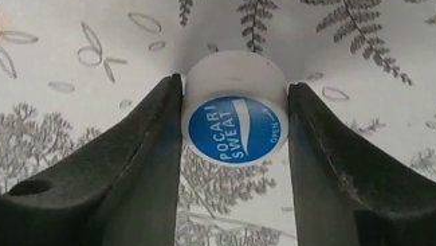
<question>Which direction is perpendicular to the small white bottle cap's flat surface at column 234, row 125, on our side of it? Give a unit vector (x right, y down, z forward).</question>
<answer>(-0.05, 0.65, -0.76)</answer>
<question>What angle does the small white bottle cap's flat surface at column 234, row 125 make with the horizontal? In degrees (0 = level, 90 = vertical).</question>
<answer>2 degrees.</answer>
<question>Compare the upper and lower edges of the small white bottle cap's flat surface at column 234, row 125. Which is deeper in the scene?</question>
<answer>The lower edge.</answer>
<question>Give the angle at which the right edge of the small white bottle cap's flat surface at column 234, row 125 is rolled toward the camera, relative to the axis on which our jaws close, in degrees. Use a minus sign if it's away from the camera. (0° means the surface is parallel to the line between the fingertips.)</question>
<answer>1</answer>
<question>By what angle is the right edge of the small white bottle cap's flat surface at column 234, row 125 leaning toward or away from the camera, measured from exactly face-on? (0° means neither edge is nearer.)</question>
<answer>2 degrees toward the camera.</answer>
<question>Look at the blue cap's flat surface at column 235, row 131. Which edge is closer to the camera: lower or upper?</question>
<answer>The upper edge.</answer>
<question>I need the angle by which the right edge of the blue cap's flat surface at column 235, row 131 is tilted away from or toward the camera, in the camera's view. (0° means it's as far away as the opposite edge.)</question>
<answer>2 degrees toward the camera.</answer>
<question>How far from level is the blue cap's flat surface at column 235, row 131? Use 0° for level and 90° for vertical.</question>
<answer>2 degrees.</answer>
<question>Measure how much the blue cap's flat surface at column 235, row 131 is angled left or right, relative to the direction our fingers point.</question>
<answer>1 degree left.</answer>
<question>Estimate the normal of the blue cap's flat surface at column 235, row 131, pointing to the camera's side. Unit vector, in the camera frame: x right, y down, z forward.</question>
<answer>(-0.05, 0.65, -0.75)</answer>
